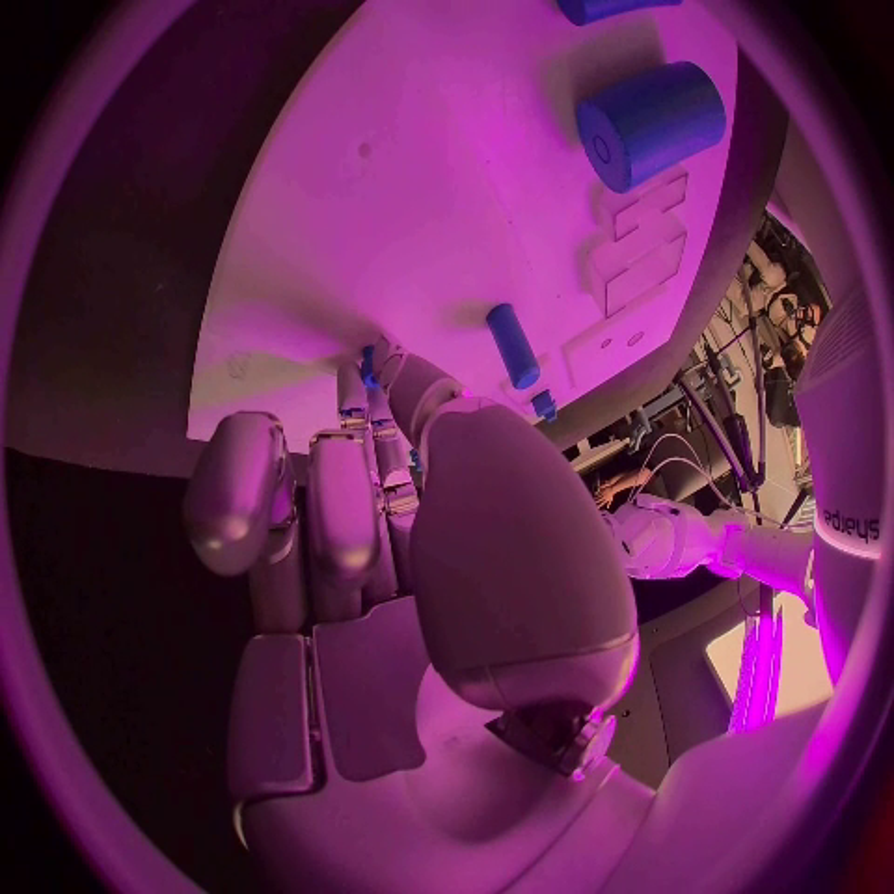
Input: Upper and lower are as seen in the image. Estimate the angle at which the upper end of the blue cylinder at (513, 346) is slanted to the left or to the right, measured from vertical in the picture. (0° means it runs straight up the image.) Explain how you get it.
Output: Ends: upper (495, 306); lower (530, 385)
Result: Left by 23°.
